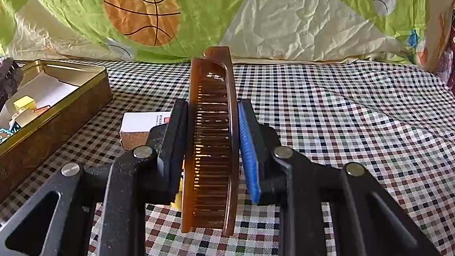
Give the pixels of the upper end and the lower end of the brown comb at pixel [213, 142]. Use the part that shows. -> [216, 46] and [208, 236]
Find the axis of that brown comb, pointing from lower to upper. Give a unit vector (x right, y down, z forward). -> [0.01, -0.96, 0.28]
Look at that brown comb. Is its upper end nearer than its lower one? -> nope
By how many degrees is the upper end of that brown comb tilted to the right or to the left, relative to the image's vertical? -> 2 degrees to the right
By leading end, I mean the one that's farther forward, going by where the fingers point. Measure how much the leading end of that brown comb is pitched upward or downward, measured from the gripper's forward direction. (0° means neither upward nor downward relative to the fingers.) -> 39 degrees upward
